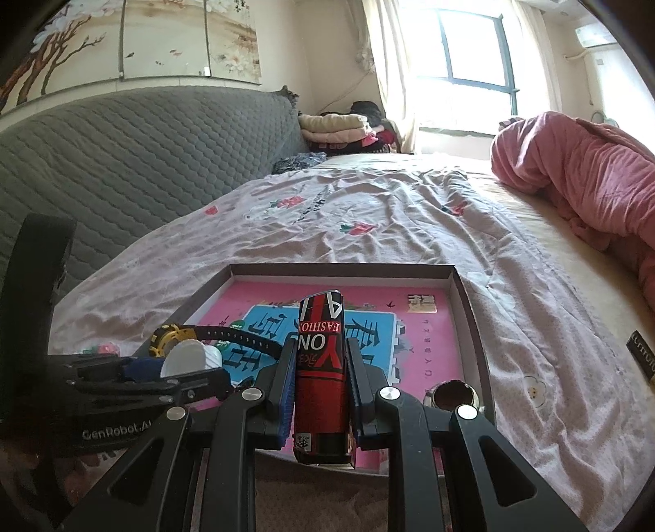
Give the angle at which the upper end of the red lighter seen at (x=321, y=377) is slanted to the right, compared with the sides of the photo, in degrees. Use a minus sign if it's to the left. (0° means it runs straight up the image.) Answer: 0
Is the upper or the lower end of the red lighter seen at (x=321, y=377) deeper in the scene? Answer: the upper end
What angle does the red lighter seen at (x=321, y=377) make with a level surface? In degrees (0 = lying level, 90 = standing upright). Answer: 21°
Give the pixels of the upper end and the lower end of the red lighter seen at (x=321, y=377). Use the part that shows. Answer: (x=321, y=290) and (x=321, y=464)
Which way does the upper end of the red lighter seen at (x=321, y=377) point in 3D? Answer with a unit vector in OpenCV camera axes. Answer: (-0.02, -0.79, 0.61)
